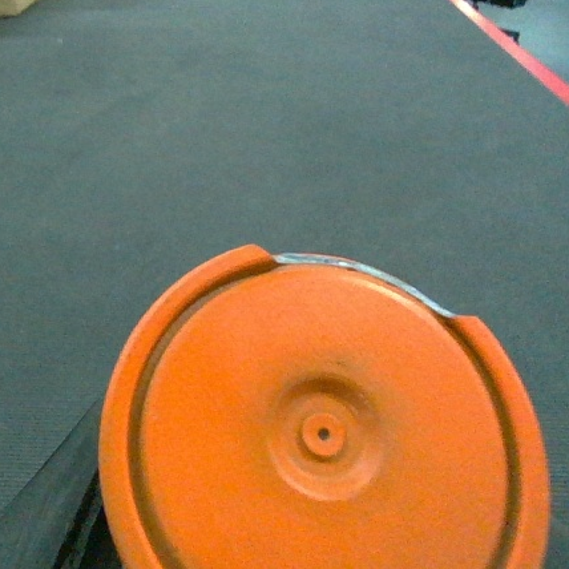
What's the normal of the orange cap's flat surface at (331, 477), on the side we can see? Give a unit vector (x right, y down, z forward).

(0.16, -0.16, -0.97)

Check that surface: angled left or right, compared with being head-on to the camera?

Right.

